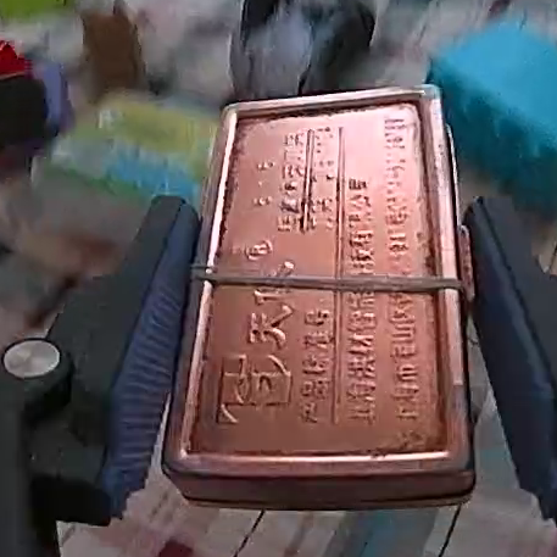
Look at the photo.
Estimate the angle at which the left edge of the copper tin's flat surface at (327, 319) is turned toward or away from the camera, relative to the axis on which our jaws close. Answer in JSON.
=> {"direction": "away", "degrees": 6}
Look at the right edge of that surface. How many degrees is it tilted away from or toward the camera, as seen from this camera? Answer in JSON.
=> {"direction": "toward", "degrees": 7}
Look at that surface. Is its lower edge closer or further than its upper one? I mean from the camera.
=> Closer.
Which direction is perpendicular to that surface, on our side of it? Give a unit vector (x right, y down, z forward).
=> [-0.15, -0.54, -0.83]
